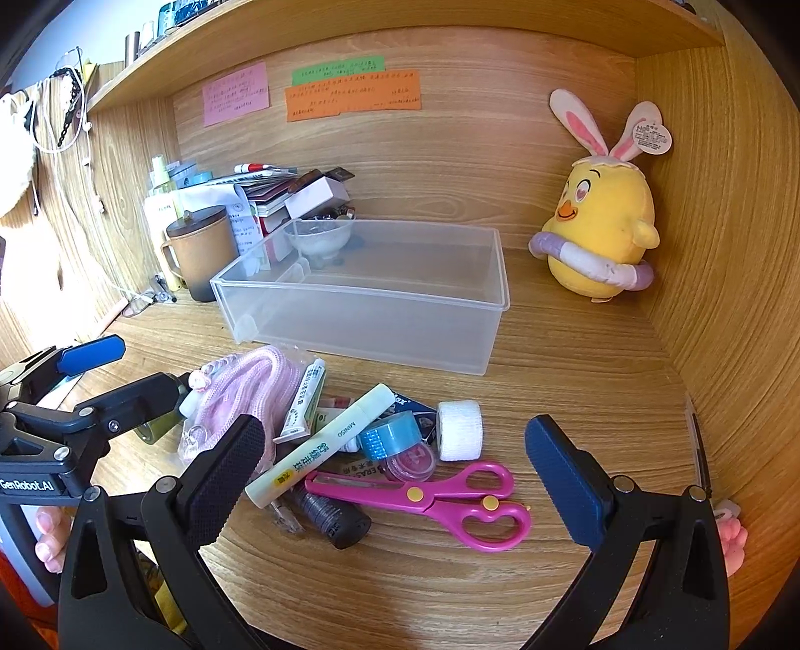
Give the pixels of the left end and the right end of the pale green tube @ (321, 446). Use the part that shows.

(251, 500) and (390, 390)

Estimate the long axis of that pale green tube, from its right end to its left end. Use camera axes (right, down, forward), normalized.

x=-0.69, y=0.50, z=-0.52

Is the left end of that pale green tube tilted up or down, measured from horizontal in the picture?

down

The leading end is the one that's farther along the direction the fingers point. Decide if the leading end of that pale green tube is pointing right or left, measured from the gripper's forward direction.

right

